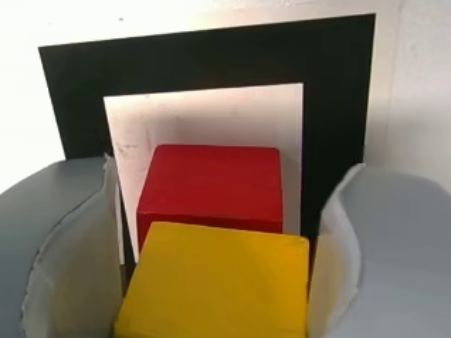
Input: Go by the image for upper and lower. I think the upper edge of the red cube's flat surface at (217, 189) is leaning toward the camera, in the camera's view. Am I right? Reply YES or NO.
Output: NO
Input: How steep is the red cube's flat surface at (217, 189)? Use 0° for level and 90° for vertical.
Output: 89°
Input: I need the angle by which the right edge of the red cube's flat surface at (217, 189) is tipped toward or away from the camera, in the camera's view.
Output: away by 2°
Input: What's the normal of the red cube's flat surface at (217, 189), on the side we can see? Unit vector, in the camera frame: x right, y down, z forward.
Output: [0.02, -0.85, -0.53]
